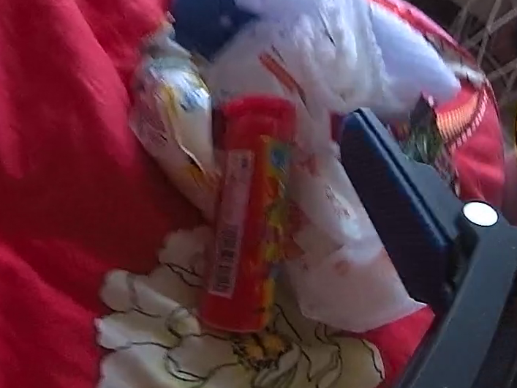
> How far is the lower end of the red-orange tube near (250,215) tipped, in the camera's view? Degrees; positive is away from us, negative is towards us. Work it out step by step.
Ends: lower (234,334); upper (261,94)
Axis, upper to lower (right, down, forward): (-0.07, 0.99, -0.15)
Result: -7
